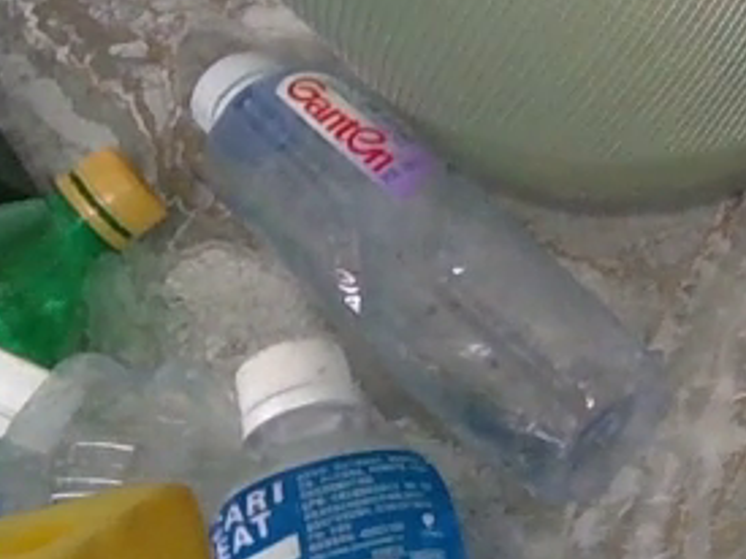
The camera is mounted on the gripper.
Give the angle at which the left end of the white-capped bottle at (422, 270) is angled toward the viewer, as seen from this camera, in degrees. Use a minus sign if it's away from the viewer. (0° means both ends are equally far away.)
-28
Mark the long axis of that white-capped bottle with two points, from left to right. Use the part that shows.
(210, 68) and (625, 460)
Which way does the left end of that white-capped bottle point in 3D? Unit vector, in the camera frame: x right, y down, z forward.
(-0.62, -0.63, 0.46)
